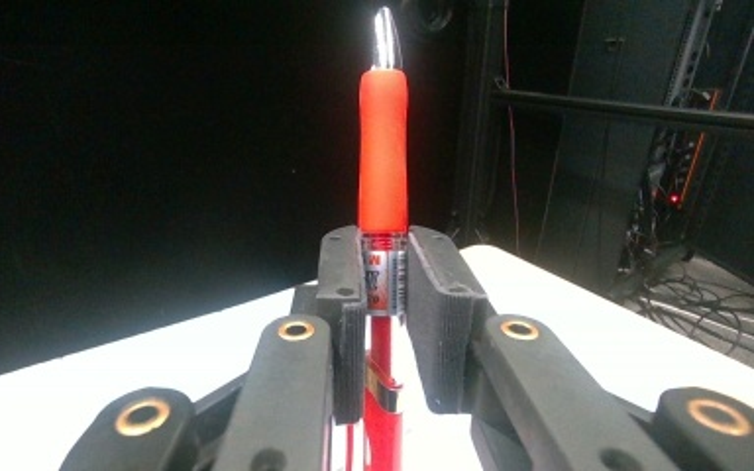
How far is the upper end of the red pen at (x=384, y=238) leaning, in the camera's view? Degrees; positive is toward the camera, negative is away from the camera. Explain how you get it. Ends: upper (x=385, y=8); lower (x=383, y=470)
Axis, lower to upper (right, down, forward): [0.00, -1.00, -0.09]
Result: 7
